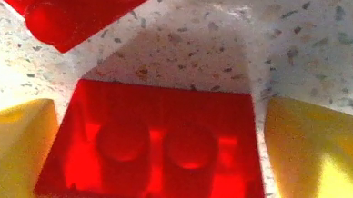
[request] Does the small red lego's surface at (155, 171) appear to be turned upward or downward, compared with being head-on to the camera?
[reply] upward
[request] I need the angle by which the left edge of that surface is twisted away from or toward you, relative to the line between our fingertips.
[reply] 1 degree toward me
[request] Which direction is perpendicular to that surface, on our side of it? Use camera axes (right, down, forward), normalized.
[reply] [0.03, -0.65, -0.76]
